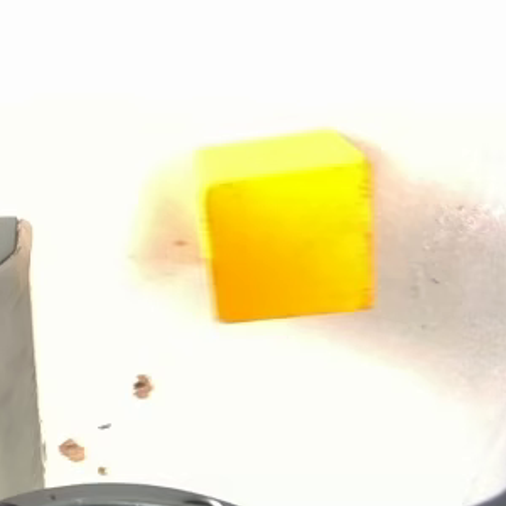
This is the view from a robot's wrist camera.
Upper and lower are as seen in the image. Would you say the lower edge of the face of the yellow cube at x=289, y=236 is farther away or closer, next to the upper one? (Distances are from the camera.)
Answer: farther away
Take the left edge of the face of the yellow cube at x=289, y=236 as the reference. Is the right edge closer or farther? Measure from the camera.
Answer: farther
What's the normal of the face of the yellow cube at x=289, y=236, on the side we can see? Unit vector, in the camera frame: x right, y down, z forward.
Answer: x=0.15, y=0.36, z=-0.92
